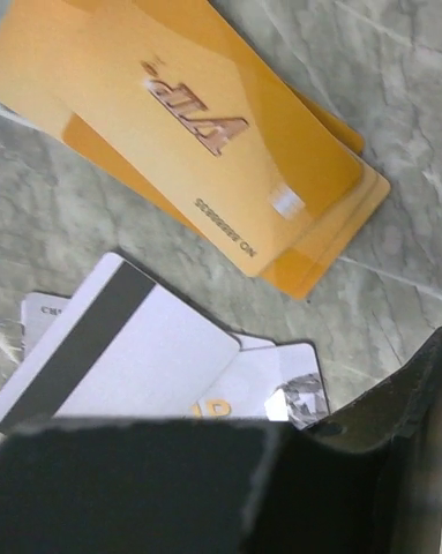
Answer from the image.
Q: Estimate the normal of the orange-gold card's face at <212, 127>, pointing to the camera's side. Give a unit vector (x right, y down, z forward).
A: (-0.41, 0.25, -0.88)
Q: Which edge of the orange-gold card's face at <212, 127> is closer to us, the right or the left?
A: The right edge.
